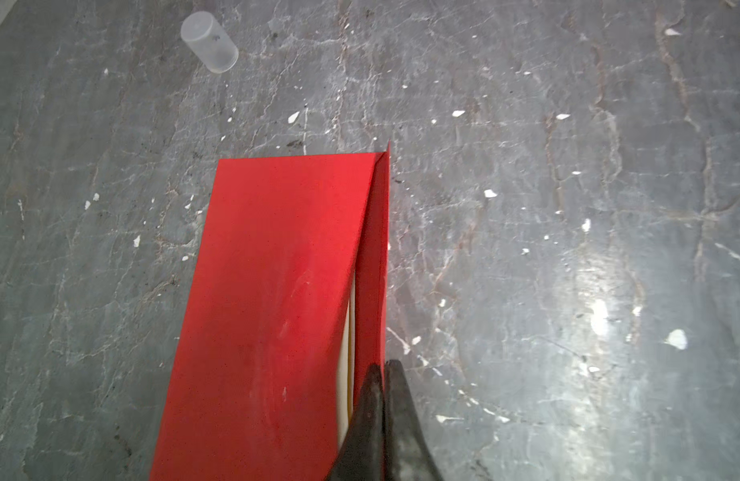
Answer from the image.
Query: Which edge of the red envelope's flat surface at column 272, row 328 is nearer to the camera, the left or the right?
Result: The right edge.
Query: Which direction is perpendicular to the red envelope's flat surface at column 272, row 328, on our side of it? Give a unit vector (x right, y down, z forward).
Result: x=-0.21, y=-0.23, z=-0.95
